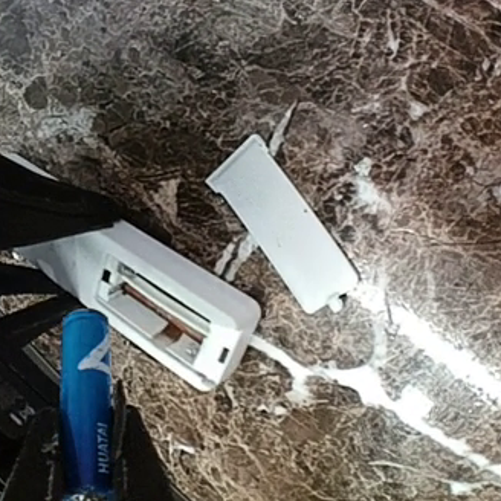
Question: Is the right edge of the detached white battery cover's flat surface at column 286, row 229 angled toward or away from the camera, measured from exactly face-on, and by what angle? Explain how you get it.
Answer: Normal (right, down, forward): x=-0.42, y=0.25, z=-0.88
Result: 21 degrees toward the camera

